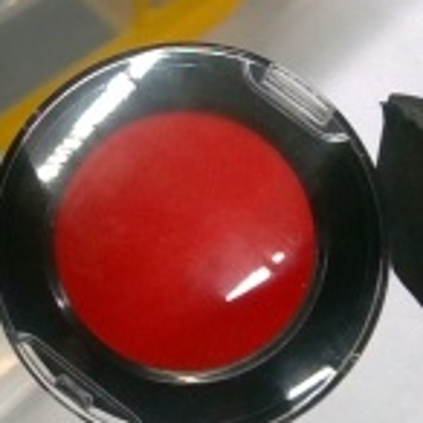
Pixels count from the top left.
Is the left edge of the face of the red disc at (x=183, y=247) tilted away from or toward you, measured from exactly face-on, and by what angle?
Toward by 4 deg.
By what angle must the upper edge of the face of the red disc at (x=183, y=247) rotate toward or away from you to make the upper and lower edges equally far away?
Turn it toward me by 1 deg.
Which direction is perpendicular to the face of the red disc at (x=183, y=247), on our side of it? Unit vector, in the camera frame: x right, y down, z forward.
(0.12, -0.08, -0.99)
